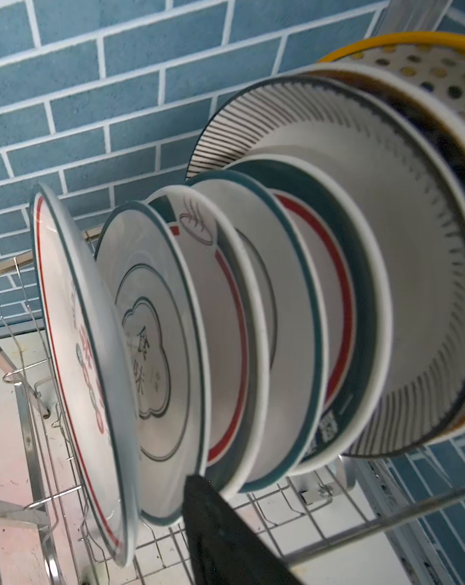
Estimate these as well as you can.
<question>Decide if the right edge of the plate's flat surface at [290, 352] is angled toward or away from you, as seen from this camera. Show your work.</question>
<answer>Normal (right, down, forward): [-0.65, 0.00, -0.76]
Result: toward</answer>
